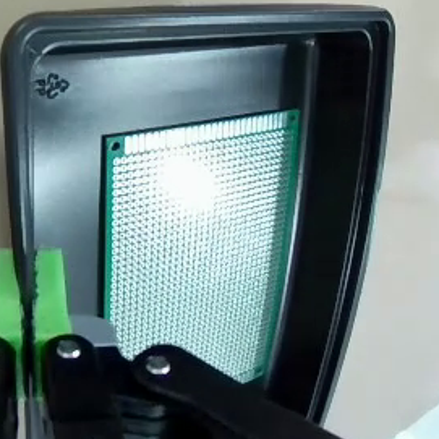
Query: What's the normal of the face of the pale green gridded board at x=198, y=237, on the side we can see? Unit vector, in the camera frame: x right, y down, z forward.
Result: [0.56, 0.36, -0.75]
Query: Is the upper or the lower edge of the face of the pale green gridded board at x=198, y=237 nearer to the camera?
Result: Upper
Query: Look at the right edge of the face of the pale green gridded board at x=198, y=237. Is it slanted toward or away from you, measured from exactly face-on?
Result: Away
